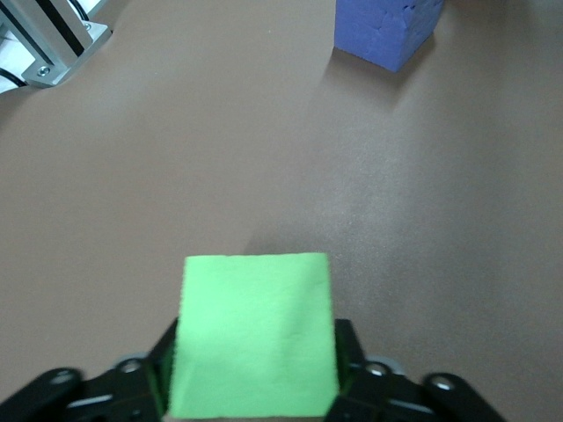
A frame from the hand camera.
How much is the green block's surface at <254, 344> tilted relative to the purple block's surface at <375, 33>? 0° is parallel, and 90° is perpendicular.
88 degrees
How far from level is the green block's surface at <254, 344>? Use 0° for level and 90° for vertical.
4 degrees
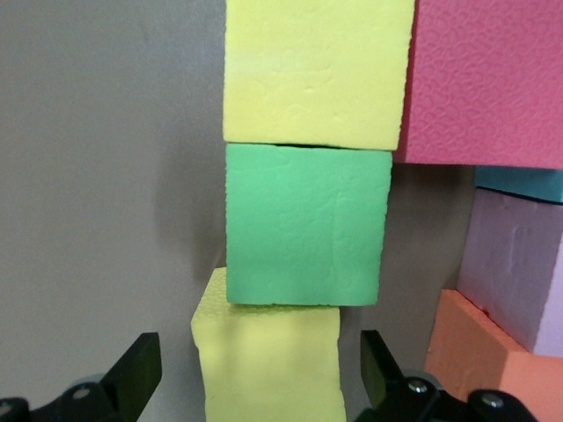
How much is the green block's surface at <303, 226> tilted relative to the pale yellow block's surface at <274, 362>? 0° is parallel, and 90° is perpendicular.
2 degrees
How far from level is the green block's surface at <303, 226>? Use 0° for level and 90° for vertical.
1 degree
